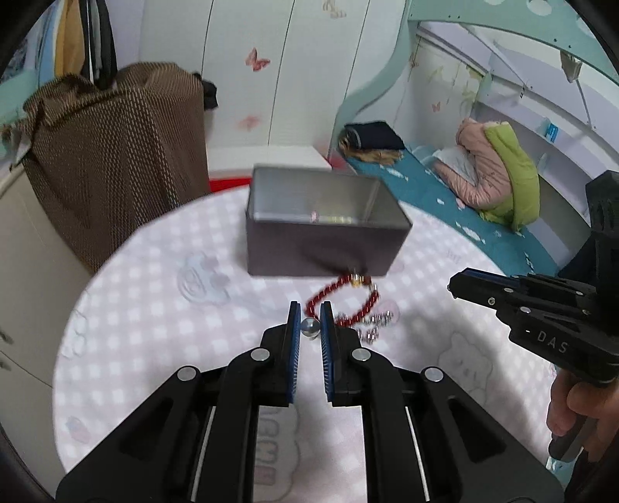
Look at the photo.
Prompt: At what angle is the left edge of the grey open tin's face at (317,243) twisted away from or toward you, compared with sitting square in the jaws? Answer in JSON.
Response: {"direction": "toward", "degrees": 6}

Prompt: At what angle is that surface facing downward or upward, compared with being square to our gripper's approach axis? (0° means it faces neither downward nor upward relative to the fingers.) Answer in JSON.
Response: {"direction": "down", "degrees": 30}

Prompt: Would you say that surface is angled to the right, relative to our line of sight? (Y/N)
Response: Y

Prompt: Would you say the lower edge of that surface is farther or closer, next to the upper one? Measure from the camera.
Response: Farther

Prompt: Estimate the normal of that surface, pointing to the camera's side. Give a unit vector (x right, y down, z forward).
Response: x=0.11, y=0.71, z=-0.69

